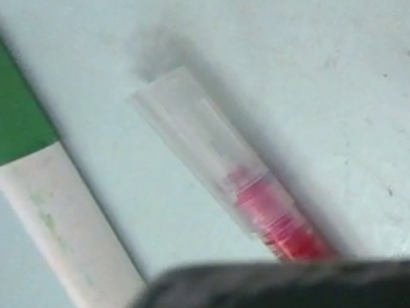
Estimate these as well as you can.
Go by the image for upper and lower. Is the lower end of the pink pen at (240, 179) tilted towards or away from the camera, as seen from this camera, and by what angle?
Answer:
7 degrees away
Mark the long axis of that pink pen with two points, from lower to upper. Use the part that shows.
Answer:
(321, 269) and (152, 82)
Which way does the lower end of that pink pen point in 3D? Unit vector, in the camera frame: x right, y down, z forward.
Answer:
x=0.61, y=0.79, z=0.07
